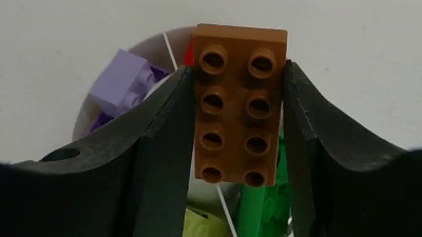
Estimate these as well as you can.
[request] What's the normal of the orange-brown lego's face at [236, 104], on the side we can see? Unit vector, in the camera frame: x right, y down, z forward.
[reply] (-0.12, 0.51, -0.85)
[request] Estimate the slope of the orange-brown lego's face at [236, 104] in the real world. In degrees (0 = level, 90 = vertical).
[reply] 50 deg.
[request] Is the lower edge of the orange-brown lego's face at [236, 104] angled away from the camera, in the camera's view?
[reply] Yes.
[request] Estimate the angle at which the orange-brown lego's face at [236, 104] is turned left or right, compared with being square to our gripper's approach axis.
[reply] 2 deg left.
